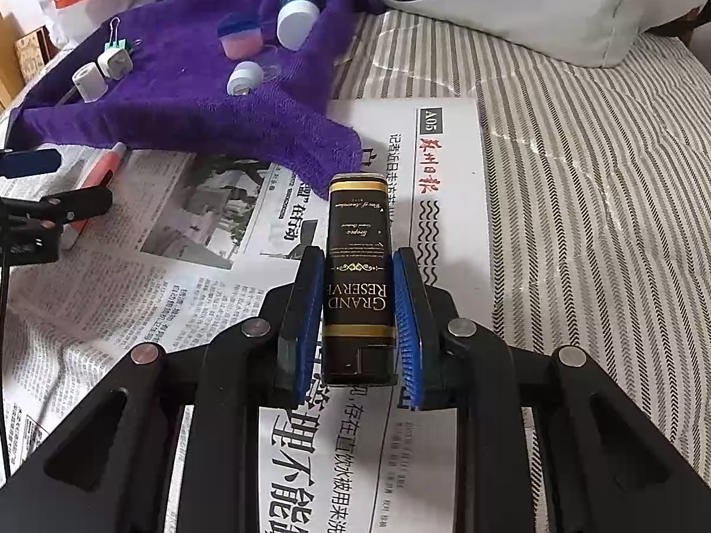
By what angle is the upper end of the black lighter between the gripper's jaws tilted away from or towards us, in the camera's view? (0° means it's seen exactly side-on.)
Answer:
Away by 24°
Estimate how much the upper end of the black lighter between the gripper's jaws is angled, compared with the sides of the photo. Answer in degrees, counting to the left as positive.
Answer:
-1
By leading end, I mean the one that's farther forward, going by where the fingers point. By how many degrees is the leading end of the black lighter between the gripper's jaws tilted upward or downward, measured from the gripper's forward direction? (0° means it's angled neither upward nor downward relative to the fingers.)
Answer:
Up by 35°
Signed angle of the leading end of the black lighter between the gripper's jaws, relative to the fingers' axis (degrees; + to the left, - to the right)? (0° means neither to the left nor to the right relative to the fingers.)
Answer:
-1
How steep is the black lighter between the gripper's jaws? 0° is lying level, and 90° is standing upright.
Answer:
4°
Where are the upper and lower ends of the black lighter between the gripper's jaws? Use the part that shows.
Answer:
column 359, row 172 and column 356, row 386
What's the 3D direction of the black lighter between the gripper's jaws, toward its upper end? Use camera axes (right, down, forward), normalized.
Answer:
(0.01, -0.91, 0.40)
